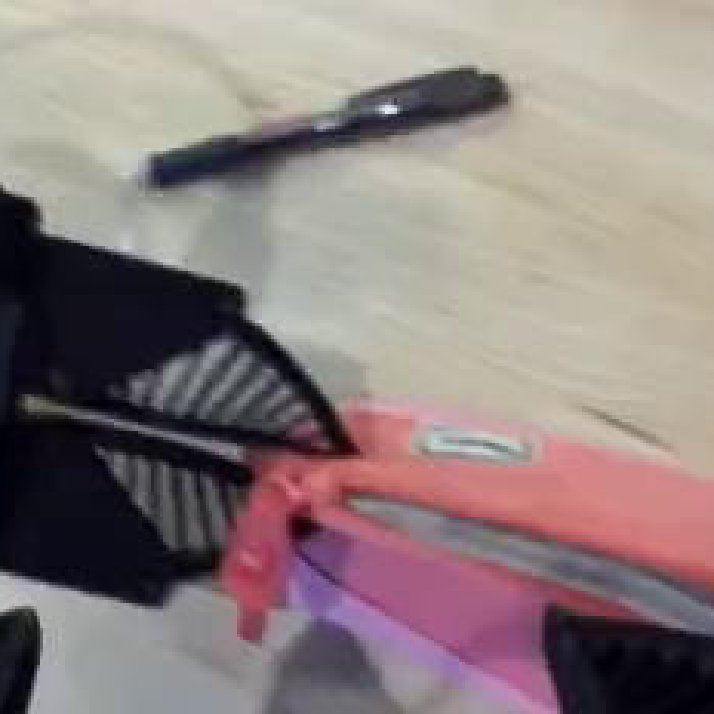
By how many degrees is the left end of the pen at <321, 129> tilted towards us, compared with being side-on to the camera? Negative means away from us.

-7

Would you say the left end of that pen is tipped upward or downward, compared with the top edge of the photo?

downward

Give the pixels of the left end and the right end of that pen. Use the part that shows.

<143, 177> and <506, 79>

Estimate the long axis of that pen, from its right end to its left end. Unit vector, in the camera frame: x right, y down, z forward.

(-0.97, 0.21, 0.13)

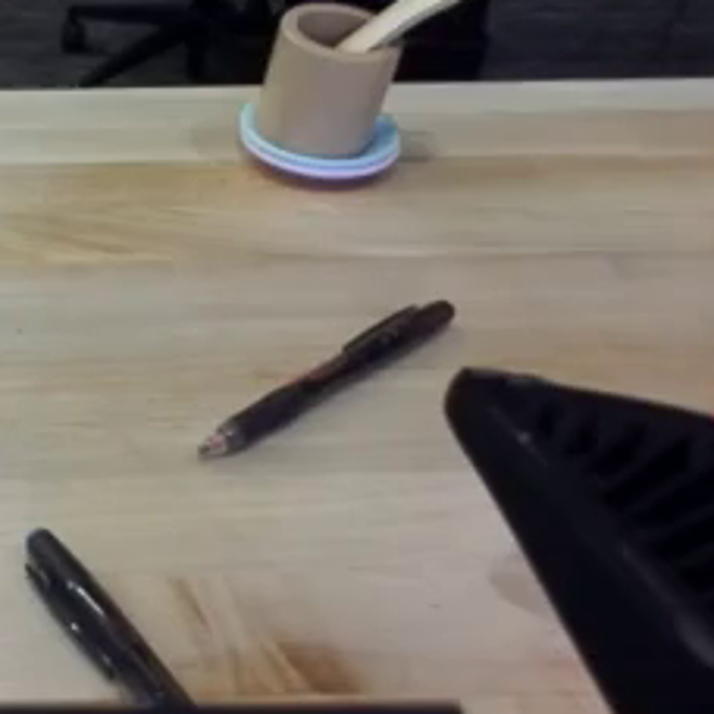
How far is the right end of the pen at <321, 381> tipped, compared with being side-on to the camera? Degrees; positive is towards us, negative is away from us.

-44

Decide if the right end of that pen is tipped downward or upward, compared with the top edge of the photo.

upward

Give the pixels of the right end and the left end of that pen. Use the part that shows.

<448, 302> and <202, 456>

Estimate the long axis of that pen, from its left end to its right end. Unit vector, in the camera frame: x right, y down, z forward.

(0.58, -0.39, 0.71)

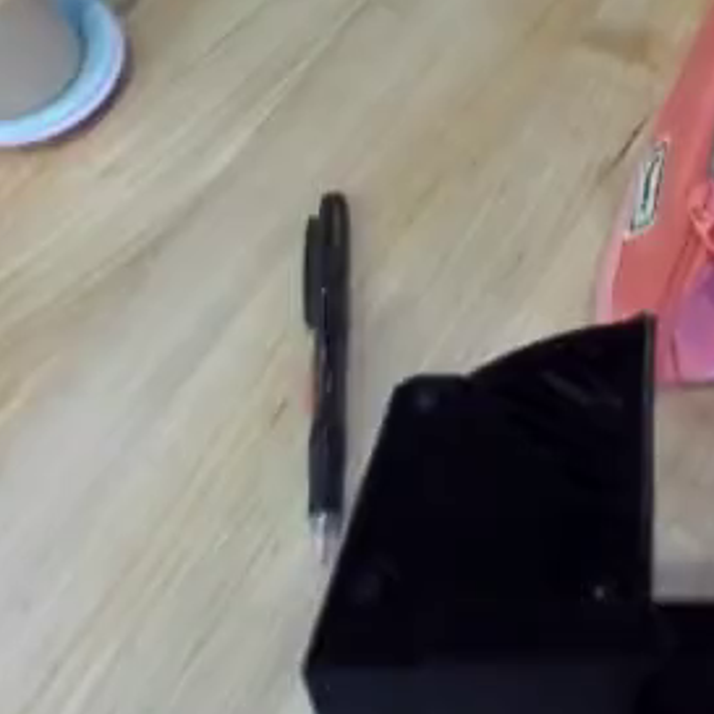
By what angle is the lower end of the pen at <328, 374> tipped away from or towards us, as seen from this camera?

towards us by 19°

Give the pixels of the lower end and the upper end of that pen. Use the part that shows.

<327, 560> and <328, 194>

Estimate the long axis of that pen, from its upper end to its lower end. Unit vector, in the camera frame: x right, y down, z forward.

(0.02, 0.94, -0.33)

